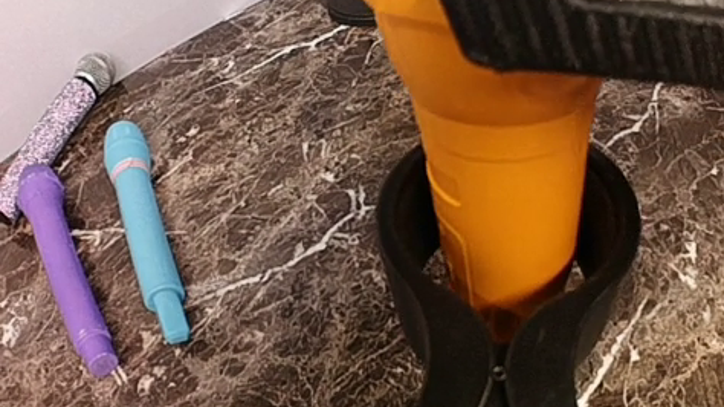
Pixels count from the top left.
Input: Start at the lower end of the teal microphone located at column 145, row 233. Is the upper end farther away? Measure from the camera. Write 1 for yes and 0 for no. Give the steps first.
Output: Ends: upper column 120, row 121; lower column 180, row 343
Axis, lower to upper (right, down, forward): [-0.46, -0.69, 0.56]
Result: 1
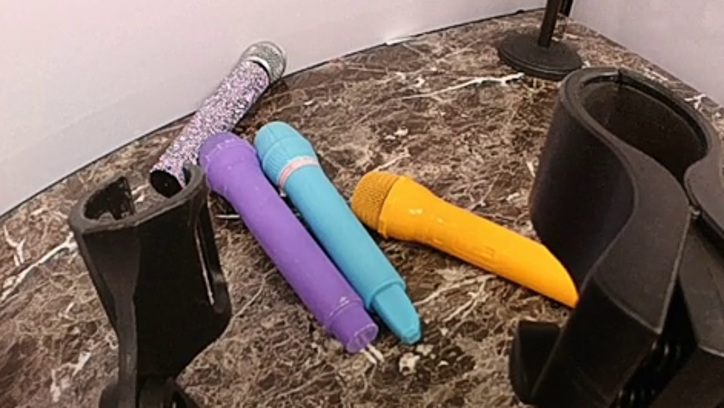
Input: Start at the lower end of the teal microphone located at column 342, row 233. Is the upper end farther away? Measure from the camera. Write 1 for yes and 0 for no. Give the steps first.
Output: Ends: upper column 266, row 125; lower column 418, row 341
Axis, lower to upper (right, down, forward): [-0.49, -0.64, 0.60]
Result: 1
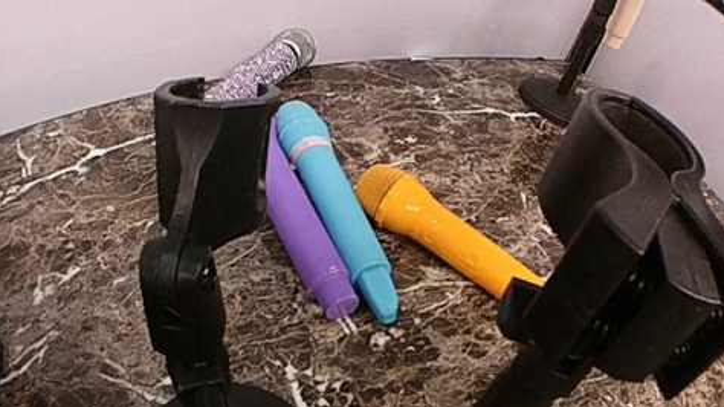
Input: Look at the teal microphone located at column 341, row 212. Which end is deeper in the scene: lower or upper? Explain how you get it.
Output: Ends: lower column 395, row 322; upper column 286, row 103
Axis, upper to lower (right, down, forward): [0.37, 0.71, -0.60]
Result: upper
